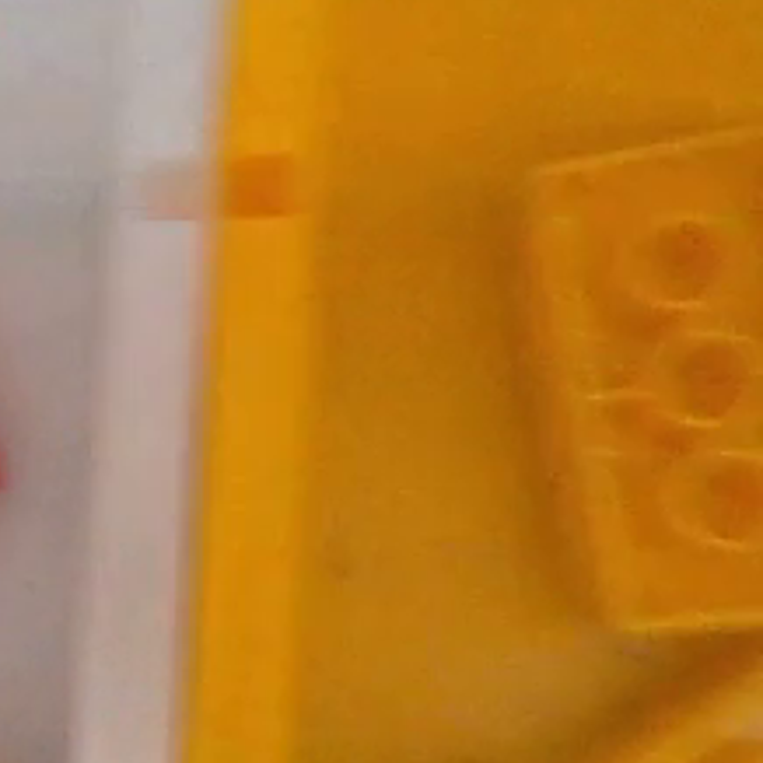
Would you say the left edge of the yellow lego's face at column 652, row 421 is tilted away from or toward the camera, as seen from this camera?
Toward the camera
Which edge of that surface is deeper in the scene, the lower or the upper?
The upper edge
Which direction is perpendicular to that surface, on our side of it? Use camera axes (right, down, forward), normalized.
x=0.15, y=-0.21, z=-0.97
